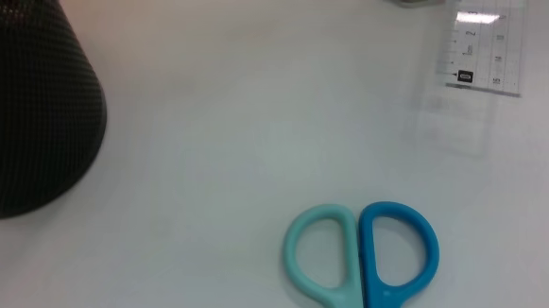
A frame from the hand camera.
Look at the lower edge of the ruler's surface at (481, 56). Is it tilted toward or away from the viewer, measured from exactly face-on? Toward.
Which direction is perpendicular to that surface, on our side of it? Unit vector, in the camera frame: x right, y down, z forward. (0.05, -0.60, -0.80)
